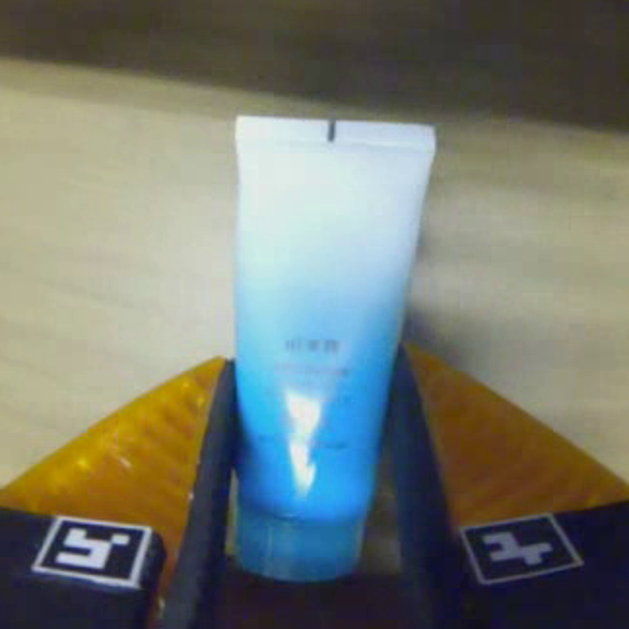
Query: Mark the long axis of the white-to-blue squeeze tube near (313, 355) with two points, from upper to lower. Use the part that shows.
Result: (327, 119) and (299, 582)
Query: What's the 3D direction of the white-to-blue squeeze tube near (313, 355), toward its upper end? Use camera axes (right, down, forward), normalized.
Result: x=0.05, y=-0.97, z=-0.26
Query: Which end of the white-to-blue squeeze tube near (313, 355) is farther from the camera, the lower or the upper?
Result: The lower end.
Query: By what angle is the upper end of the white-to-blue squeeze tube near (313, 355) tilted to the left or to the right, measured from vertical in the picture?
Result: To the right by 3°.
